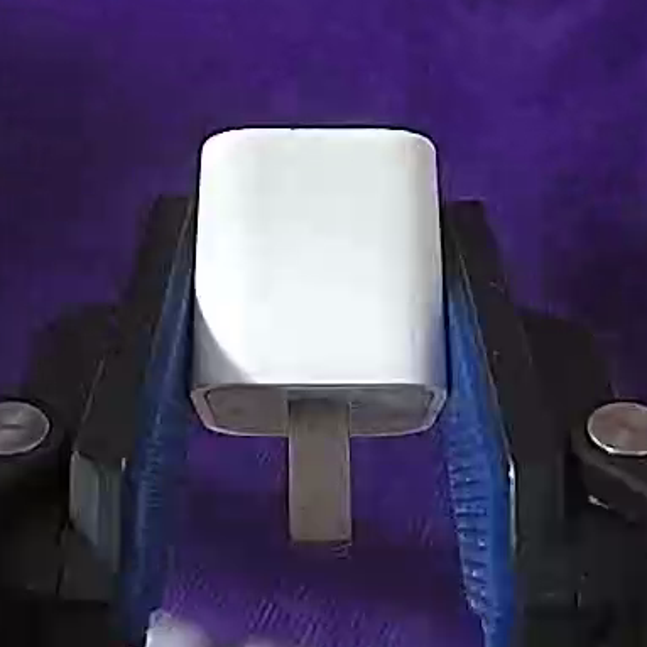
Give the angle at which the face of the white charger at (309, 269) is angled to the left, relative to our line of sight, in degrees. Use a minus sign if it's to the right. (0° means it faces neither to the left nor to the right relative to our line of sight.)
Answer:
7
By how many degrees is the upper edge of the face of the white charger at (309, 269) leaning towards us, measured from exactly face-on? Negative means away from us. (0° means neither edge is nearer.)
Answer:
-16
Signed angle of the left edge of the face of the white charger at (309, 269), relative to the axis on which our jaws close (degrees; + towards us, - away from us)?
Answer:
-6
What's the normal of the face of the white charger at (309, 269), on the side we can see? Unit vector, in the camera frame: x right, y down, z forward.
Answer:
x=-0.10, y=-0.22, z=-0.97
